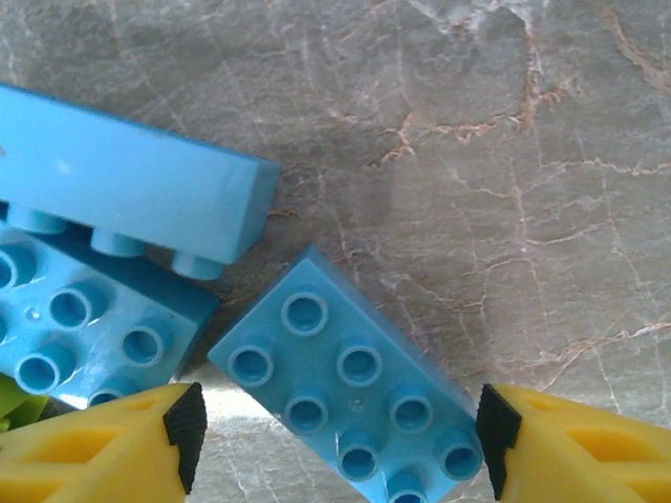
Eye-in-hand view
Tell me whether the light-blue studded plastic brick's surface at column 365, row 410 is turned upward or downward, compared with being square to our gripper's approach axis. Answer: up
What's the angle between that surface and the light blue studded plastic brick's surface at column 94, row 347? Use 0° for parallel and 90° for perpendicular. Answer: 1 deg
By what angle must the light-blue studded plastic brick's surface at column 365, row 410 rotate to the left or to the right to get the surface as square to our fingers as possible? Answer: turn it 2 deg left
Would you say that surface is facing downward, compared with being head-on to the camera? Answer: yes
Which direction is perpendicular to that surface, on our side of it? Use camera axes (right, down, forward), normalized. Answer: (0.02, 0.19, -0.98)
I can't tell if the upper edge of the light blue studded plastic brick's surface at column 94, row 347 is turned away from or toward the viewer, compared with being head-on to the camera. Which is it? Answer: toward
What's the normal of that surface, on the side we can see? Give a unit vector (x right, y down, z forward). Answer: (0.02, 0.18, -0.98)
